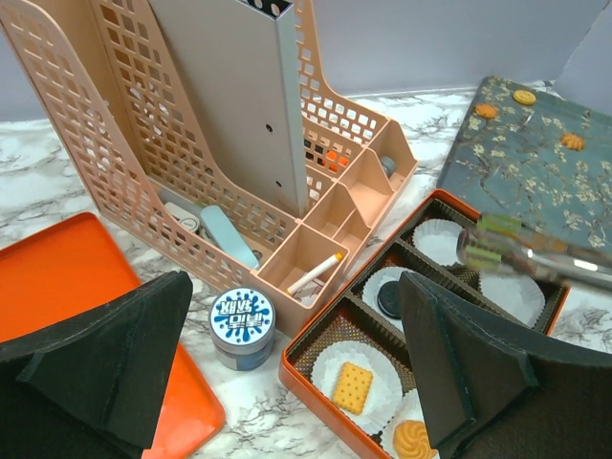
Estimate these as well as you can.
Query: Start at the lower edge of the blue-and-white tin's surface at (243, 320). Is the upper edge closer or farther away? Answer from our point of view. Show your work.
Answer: Normal (right, down, forward): [0.04, -0.61, -0.80]
Result: farther away
